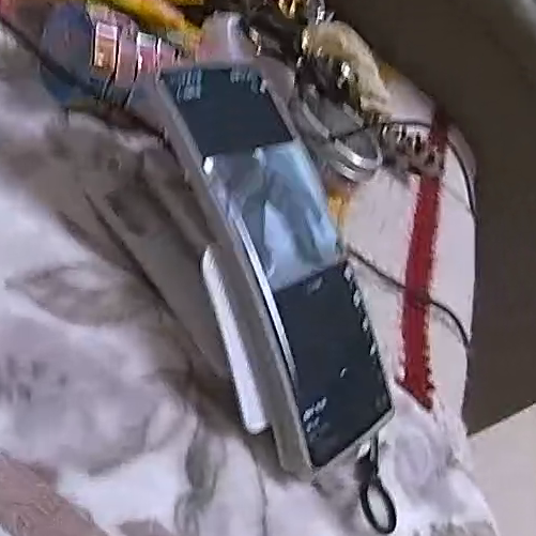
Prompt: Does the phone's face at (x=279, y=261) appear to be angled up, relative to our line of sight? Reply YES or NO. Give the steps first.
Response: Normal (right, down, forward): x=0.70, y=-0.28, z=-0.65
Result: YES

